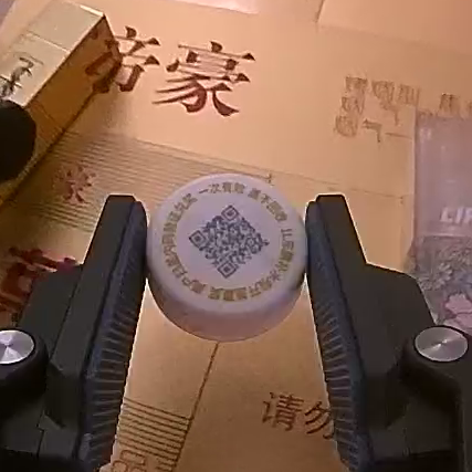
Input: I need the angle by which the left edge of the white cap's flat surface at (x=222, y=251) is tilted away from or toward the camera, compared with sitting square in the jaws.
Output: away by 1 degree
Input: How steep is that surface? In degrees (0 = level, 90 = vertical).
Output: 6 degrees
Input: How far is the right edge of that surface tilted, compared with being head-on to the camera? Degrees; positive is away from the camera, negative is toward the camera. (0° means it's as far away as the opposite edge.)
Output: -1
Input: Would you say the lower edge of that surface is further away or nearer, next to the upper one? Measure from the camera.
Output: nearer
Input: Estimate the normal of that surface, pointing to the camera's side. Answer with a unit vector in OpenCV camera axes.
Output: x=0.00, y=-0.38, z=-0.93
